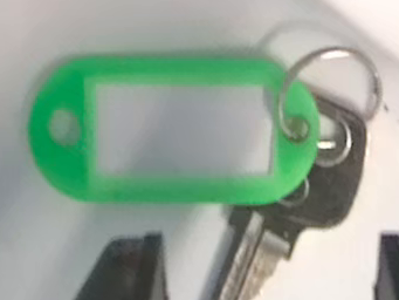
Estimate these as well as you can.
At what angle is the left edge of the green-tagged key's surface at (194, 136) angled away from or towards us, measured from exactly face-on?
Away by 10 degrees

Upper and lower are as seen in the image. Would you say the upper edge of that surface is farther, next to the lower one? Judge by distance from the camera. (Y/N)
N

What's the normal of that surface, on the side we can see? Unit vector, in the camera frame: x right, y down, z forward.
[-0.15, 0.37, -0.91]

